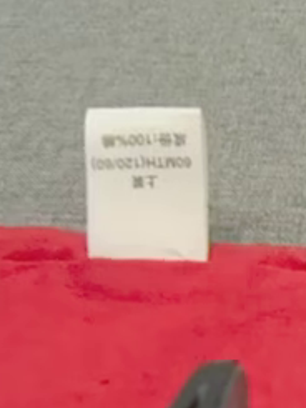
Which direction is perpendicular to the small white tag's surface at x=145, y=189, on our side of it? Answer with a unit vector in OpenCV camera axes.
[-0.27, 0.11, -0.96]
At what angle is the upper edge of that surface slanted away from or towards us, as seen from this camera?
Towards by 6°
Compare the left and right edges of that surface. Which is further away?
Left
